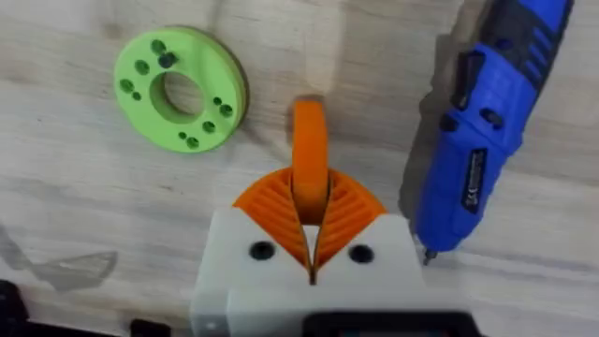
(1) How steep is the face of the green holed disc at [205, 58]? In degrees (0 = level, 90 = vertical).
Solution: 0°.
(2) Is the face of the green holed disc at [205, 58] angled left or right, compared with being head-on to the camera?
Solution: Left.
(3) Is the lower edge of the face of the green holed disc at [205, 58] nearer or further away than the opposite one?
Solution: Further away.
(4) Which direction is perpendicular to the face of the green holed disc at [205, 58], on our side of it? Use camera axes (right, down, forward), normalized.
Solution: x=-0.08, y=0.51, z=-0.85
